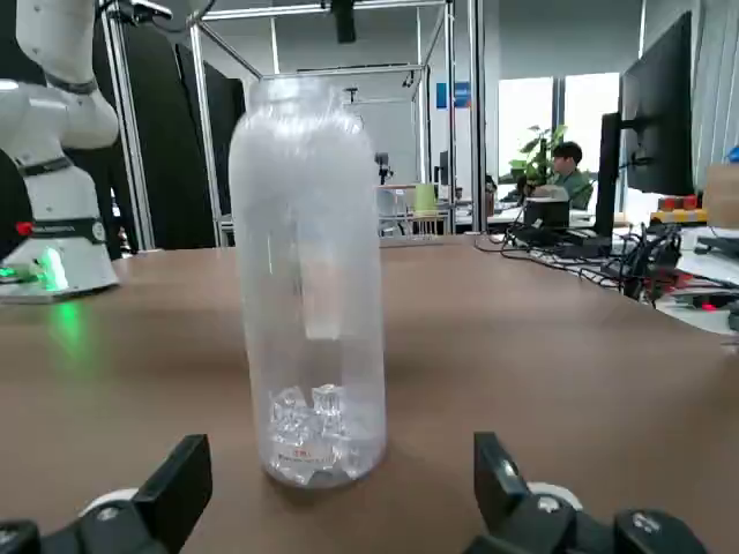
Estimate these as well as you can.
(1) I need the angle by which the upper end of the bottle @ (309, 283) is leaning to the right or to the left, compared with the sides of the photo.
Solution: to the left by 1 degree
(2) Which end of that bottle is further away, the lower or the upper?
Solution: the lower end
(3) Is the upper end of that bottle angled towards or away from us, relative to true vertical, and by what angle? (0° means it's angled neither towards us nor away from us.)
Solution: towards us by 1 degree
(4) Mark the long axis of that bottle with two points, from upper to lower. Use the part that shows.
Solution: (305, 79) and (315, 488)
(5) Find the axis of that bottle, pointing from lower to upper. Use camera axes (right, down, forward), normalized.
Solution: (0.00, -0.98, -0.20)
